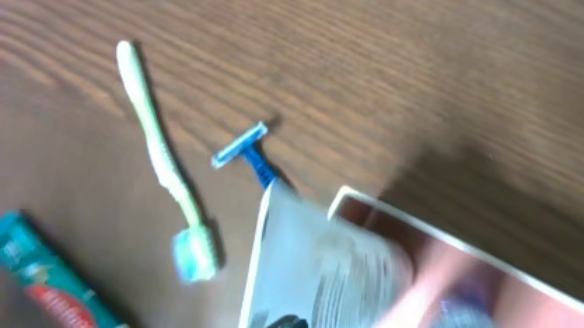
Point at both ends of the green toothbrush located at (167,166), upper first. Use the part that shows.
(118,41) and (211,278)
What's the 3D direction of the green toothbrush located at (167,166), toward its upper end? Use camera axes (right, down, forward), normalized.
(-0.36, -0.88, 0.31)
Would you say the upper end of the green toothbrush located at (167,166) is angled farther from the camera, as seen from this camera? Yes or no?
Yes.
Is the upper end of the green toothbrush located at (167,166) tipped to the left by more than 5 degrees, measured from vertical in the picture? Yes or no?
Yes.
